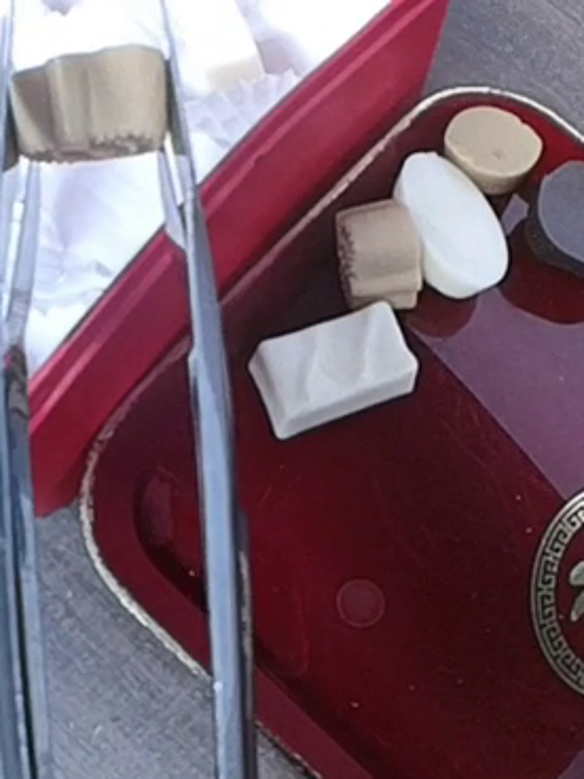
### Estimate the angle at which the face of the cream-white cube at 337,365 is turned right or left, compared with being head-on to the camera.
9 degrees right

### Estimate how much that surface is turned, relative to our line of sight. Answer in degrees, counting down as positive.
-14

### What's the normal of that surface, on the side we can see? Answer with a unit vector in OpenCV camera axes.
[0.10, -0.20, -0.97]

